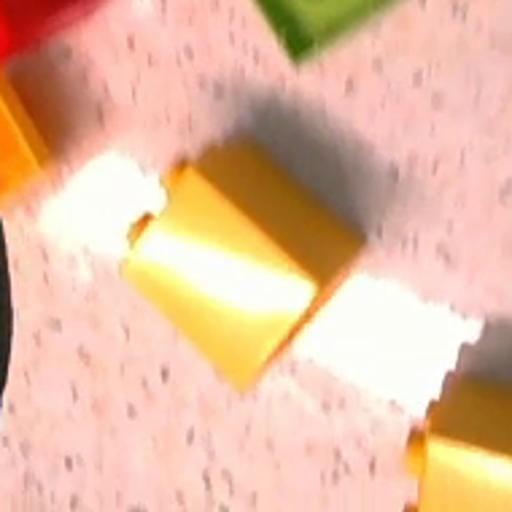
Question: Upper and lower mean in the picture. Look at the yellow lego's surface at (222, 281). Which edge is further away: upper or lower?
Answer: the lower edge

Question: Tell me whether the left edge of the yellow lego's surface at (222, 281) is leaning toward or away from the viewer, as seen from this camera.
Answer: away from the viewer

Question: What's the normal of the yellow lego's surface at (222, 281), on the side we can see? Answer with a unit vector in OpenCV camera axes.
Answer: [-0.39, 0.28, -0.88]

